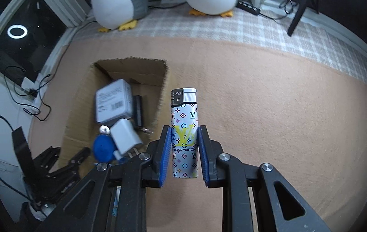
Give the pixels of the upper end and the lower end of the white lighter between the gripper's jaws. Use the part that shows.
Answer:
(184, 87) and (184, 178)
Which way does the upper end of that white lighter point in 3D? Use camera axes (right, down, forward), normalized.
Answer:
(0.00, -1.00, 0.04)
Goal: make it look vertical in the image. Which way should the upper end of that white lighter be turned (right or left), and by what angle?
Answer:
0 degrees
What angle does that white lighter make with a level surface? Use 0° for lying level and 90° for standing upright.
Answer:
12 degrees
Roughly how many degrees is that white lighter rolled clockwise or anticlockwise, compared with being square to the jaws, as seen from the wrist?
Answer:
0 degrees
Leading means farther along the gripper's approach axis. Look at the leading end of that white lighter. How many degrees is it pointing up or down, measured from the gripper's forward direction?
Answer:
up by 63 degrees
